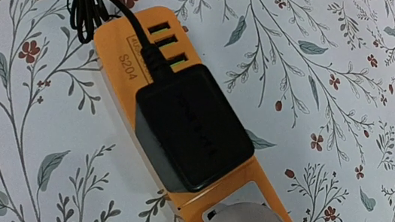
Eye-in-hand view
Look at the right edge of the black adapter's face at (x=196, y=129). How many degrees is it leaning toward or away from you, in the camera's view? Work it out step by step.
Normal (right, down, forward): x=0.25, y=-0.28, z=-0.93
Result: 15° away from me
